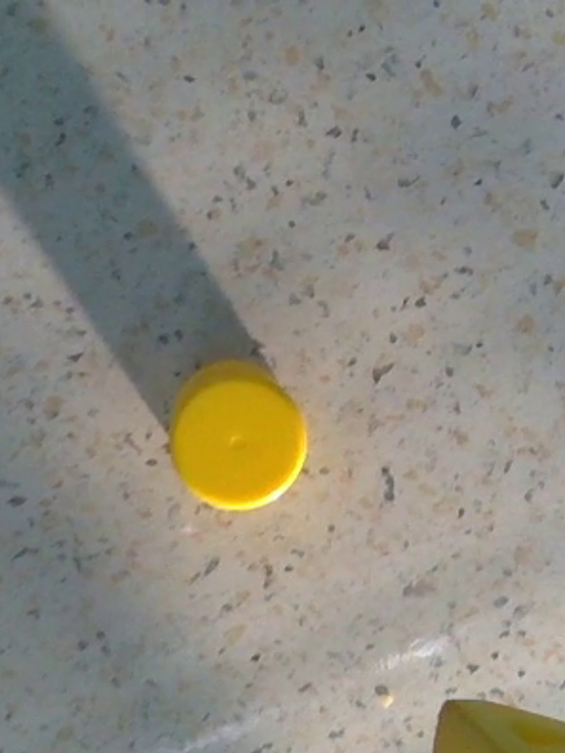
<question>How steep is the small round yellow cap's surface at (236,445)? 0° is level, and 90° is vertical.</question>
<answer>1 degree</answer>
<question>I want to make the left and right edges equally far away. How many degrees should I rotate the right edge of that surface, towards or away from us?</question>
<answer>turn it 3 degrees towards us</answer>
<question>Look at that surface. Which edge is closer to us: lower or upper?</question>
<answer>the upper edge</answer>
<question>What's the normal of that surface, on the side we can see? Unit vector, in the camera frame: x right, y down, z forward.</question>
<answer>x=0.11, y=0.10, z=-0.99</answer>
